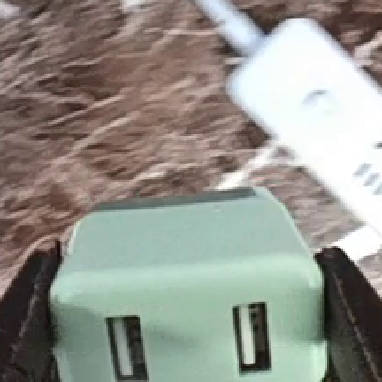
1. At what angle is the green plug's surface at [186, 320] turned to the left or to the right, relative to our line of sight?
right by 1 degree
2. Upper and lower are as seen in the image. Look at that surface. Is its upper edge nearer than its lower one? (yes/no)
yes
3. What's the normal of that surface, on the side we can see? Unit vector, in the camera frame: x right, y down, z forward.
(0.03, 0.25, -0.97)
